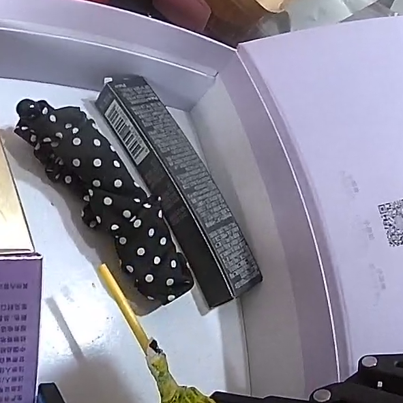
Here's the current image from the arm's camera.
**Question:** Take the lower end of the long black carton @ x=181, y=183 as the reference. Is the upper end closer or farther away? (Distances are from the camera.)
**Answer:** Farther away.

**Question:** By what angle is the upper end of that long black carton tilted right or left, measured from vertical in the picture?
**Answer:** 30° left.

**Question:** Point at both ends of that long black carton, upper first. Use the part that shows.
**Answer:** x=111, y=76 and x=237, y=298

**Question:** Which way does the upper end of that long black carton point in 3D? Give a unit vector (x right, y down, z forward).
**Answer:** x=-0.49, y=-0.86, z=0.13

